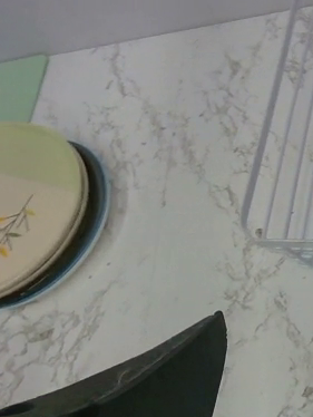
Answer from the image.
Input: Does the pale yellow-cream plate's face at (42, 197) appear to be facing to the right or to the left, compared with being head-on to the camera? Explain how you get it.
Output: Normal (right, down, forward): x=-0.48, y=-0.48, z=-0.74
Result: Left.
